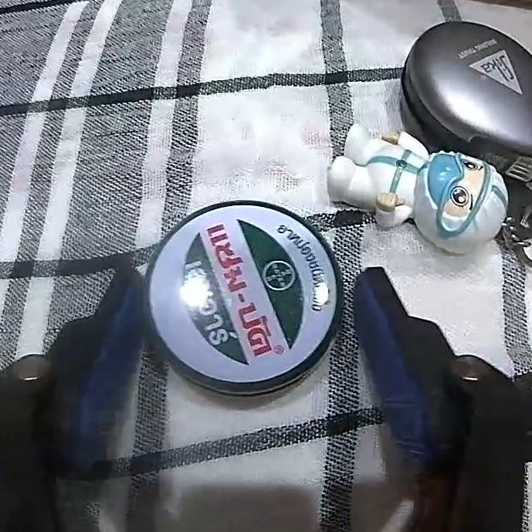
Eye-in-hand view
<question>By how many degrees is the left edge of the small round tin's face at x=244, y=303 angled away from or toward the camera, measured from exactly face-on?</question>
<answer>Away by 3 degrees.</answer>
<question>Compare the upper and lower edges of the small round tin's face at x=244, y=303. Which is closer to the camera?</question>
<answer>Lower.</answer>
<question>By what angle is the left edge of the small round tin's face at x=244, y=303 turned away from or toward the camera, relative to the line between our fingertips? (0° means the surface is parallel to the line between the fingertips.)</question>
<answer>Away by 3 degrees.</answer>
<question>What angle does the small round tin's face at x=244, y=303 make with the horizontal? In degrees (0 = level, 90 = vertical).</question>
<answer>2 degrees.</answer>
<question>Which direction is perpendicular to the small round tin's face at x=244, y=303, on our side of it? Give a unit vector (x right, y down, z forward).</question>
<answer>x=-0.01, y=-0.28, z=-0.96</answer>
